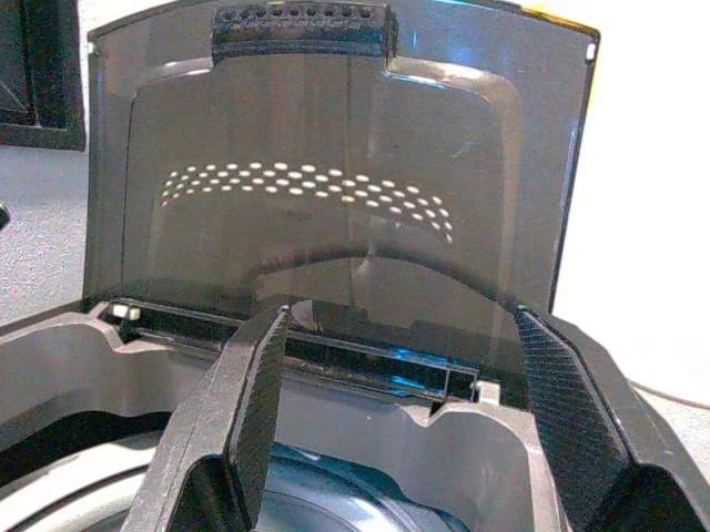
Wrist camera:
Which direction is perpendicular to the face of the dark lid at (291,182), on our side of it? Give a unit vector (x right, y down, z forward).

[-0.33, 0.19, -0.92]

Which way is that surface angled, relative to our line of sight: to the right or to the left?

Left

